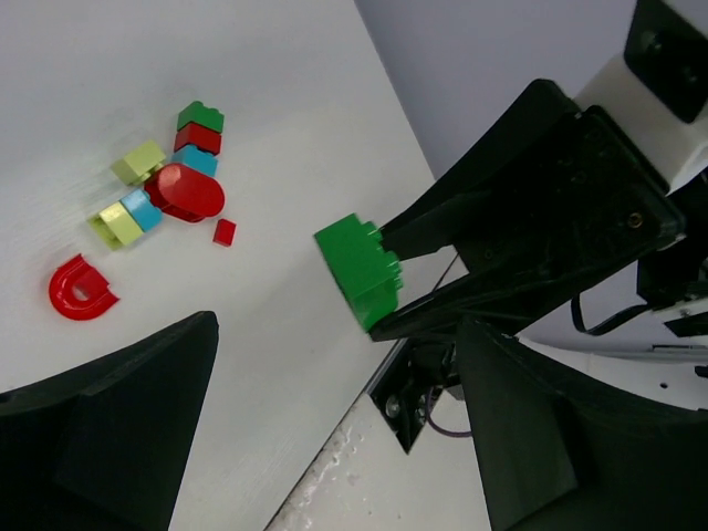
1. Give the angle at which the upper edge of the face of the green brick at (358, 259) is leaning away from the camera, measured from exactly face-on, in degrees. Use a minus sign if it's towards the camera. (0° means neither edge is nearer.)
25
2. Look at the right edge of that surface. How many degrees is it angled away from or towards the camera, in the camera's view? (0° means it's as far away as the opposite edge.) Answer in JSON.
{"direction": "towards", "degrees": 2}
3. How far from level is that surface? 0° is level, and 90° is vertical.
50°
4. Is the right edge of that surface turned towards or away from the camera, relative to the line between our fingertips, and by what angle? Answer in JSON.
{"direction": "towards", "degrees": 3}
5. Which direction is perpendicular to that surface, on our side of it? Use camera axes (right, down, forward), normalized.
(-0.05, -0.42, -0.91)
